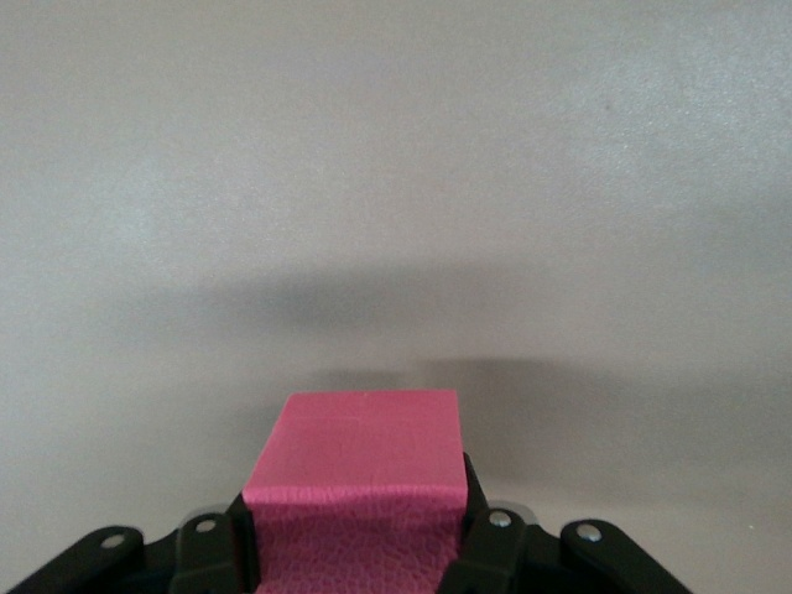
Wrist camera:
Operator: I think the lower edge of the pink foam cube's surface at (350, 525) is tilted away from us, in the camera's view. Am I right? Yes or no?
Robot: yes
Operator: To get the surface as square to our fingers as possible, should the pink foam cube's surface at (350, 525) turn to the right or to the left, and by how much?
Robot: turn it 3 deg to the right
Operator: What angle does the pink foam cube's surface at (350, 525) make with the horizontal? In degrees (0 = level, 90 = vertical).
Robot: 11 deg
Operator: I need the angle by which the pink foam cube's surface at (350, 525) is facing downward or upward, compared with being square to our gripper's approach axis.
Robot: 5 deg downward
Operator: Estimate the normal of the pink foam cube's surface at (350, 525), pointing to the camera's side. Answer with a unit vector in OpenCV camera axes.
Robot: x=-0.04, y=0.21, z=-0.98
